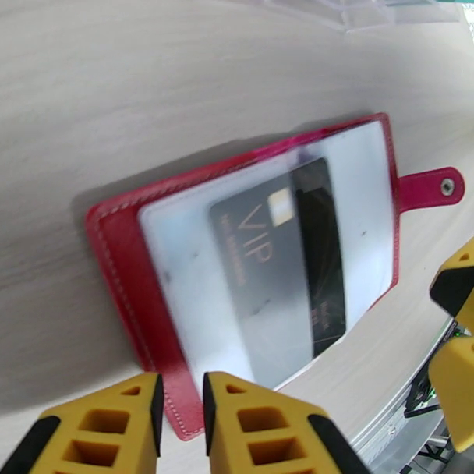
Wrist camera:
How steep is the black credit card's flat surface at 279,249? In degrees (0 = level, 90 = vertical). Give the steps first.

Normal (right, down, forward): (0.56, 0.14, -0.82)
Up: (0.58, 0.16, -0.80)
Result: 2 degrees

